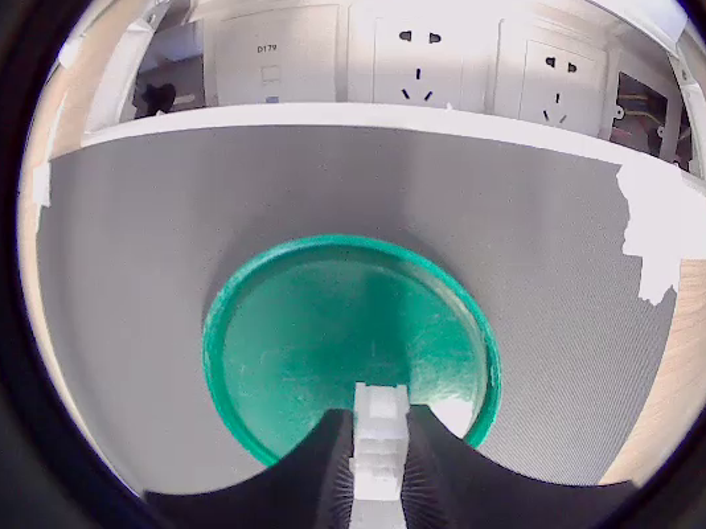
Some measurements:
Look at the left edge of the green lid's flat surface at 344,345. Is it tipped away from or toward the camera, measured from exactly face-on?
Away from the camera.
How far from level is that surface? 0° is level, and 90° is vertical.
1 degree.
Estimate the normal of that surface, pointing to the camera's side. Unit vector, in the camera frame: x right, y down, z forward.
[-0.13, 0.06, -0.99]
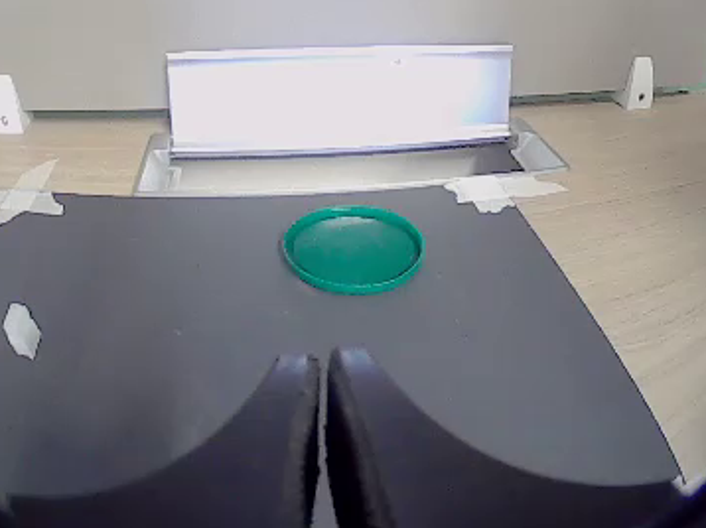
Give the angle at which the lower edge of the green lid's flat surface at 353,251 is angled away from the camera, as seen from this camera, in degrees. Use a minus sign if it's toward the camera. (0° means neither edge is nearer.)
-50
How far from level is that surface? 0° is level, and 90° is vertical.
2 degrees.
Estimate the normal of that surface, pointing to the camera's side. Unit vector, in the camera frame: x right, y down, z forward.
[0.02, -0.75, -0.66]
